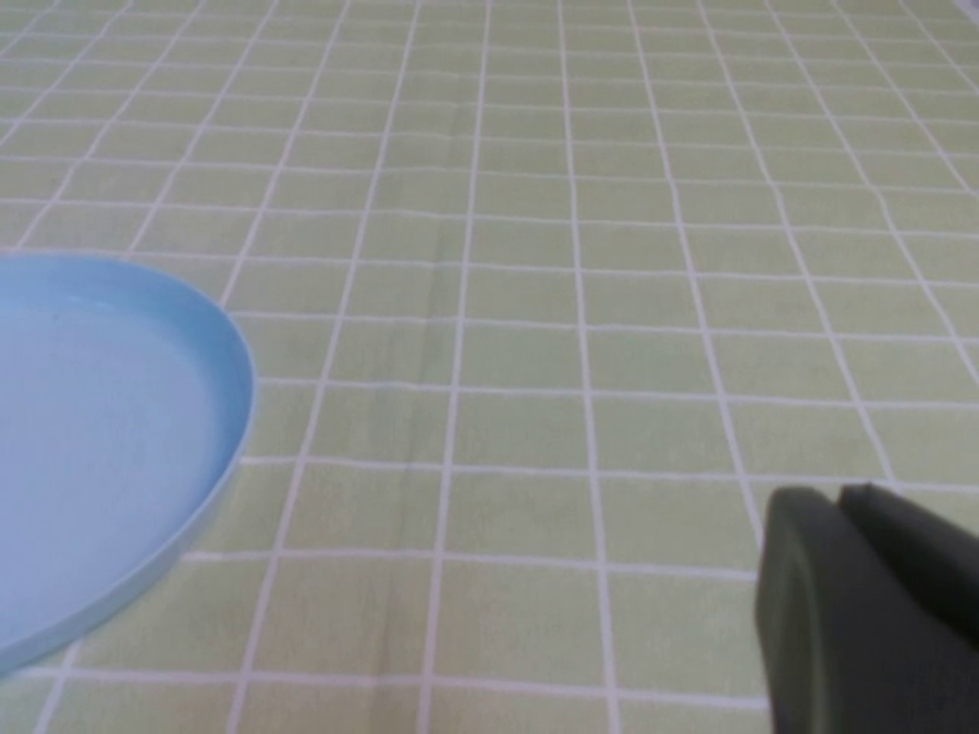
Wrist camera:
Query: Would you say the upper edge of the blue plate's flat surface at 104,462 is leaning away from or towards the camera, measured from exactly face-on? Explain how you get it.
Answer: Normal (right, down, forward): x=0.02, y=-0.76, z=-0.65
Result: Away
